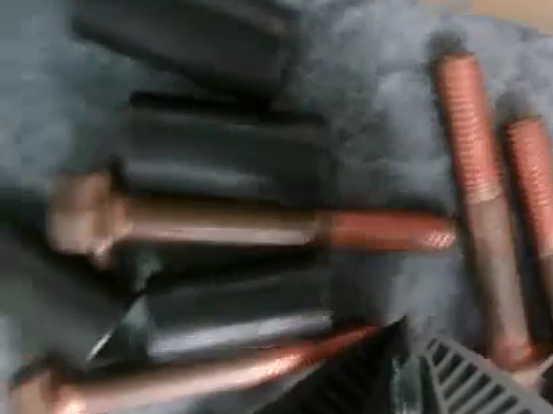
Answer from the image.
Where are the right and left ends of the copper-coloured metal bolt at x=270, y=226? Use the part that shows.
x=455, y=234 and x=49, y=216
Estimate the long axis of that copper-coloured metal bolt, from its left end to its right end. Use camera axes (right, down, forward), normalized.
[0.99, 0.05, 0.11]
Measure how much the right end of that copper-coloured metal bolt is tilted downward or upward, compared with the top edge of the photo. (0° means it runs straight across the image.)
3° down
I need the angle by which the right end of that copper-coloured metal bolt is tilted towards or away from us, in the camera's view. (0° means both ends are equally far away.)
6° away
